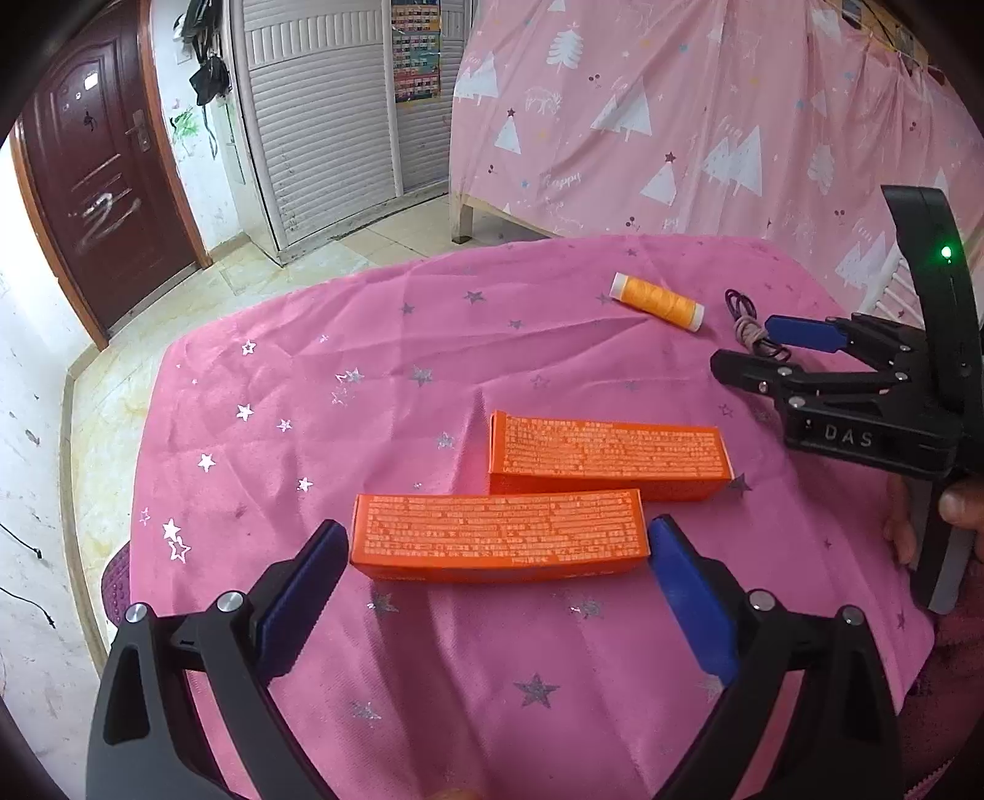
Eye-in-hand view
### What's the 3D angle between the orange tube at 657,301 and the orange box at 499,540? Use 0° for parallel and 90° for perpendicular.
27 deg

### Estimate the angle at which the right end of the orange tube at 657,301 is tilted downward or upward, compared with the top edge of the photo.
down by 23 deg

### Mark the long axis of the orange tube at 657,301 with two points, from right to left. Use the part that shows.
702,321 and 612,284

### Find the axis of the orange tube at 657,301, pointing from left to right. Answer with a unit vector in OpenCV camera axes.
x=0.90, y=0.37, z=-0.24

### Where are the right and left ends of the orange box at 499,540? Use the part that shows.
648,532 and 350,534

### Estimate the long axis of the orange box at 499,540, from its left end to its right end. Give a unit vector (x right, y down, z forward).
x=1.00, y=0.00, z=0.02

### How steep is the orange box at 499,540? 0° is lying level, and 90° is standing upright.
1 deg

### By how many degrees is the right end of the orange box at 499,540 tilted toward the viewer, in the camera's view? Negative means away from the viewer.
-2

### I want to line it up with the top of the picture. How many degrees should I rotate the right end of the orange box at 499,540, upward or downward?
0 deg

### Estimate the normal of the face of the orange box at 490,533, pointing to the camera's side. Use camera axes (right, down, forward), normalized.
x=0.01, y=-0.58, z=-0.82

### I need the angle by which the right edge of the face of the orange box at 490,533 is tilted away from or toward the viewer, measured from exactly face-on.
0 deg

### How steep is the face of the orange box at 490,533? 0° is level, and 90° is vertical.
3 deg

